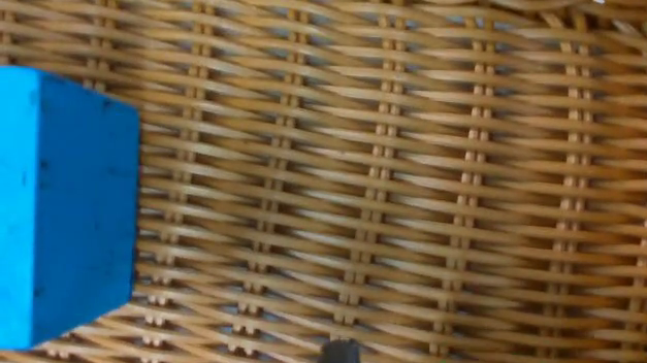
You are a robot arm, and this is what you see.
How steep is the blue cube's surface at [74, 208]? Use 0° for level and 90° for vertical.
89 degrees
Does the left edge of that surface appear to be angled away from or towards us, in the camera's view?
Towards
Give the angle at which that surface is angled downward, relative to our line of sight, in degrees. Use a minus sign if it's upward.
6
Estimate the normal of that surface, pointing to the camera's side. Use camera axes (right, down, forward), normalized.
(1.00, 0.05, -0.07)
